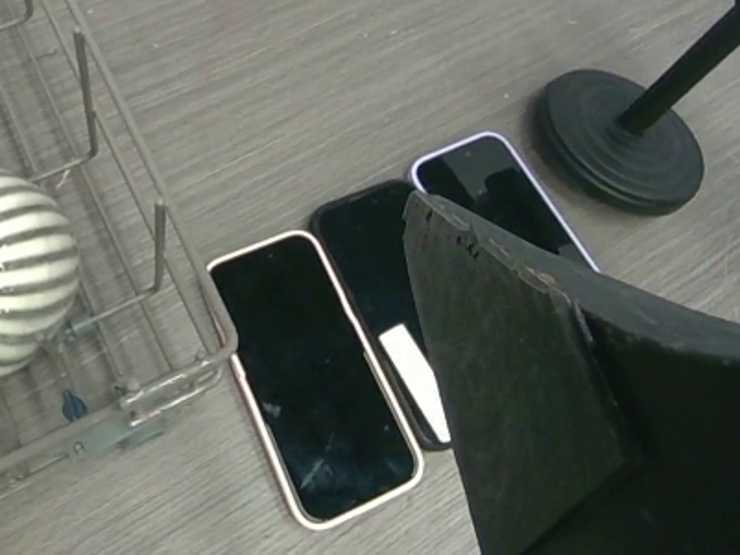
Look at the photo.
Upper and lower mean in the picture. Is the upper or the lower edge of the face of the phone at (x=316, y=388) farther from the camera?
upper
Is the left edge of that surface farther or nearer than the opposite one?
nearer
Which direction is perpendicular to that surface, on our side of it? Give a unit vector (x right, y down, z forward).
[0.25, -0.28, -0.93]
